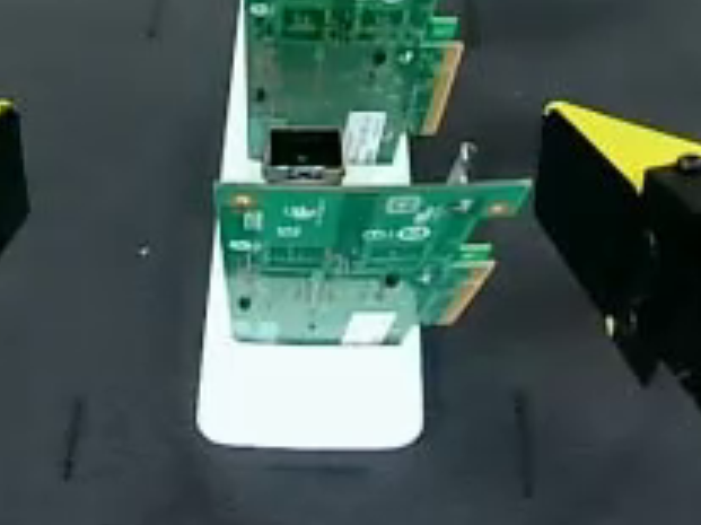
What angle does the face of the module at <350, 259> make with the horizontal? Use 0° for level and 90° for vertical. 89°
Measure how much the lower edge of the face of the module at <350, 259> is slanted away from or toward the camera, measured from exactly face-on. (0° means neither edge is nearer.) Away from the camera by 67°
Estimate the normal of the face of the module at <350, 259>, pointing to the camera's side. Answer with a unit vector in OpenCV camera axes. (0.01, 0.92, -0.39)
